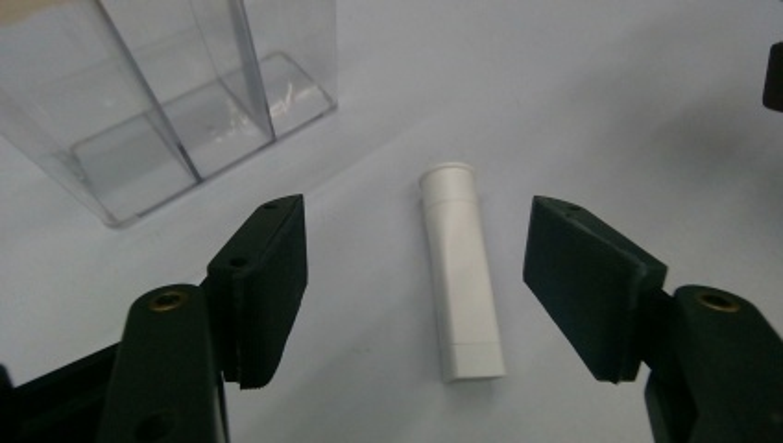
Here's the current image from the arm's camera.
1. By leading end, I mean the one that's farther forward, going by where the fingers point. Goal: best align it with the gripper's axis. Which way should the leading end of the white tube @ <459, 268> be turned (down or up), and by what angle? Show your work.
Ends: upper <444, 164>; lower <474, 379>
Axis, lower to upper (right, down, forward): [-0.06, -0.90, 0.43]
Fingers: [0.00, -0.30, 0.95]
Result: Turn it 47 degrees down.
